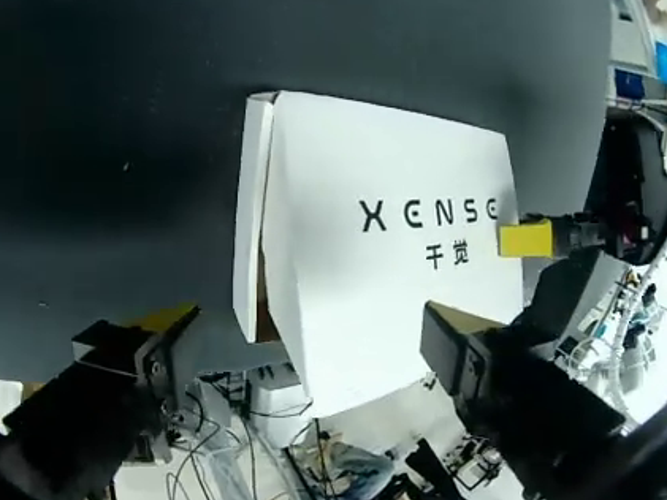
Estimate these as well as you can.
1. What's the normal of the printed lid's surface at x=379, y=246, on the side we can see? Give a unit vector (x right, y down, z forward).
x=0.53, y=0.01, z=-0.85
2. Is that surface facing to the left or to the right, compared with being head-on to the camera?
to the right
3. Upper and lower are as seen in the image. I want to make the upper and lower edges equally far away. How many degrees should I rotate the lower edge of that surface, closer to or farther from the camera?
0 degrees
